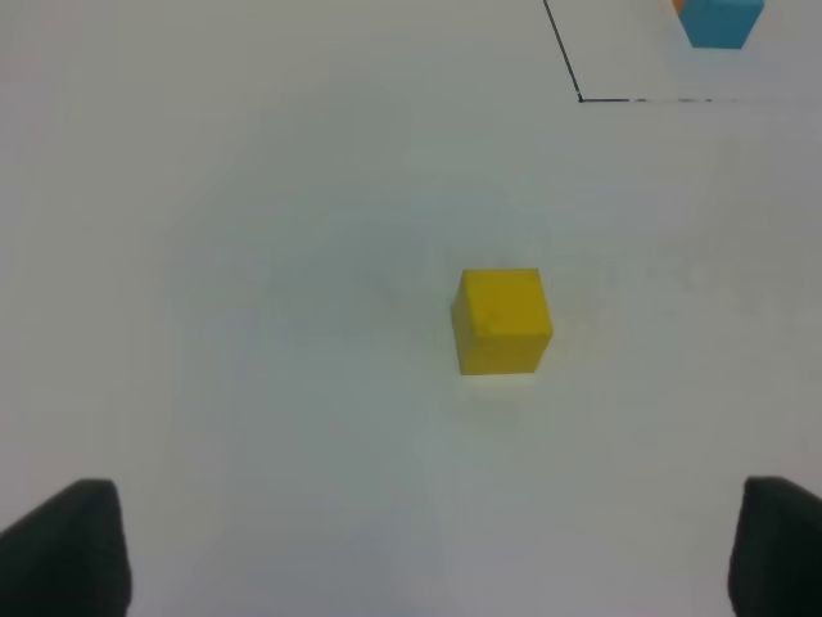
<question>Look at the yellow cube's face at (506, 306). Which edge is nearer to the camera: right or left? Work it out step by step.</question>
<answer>Normal (right, down, forward): [0.07, -0.56, -0.83]
Result: left</answer>
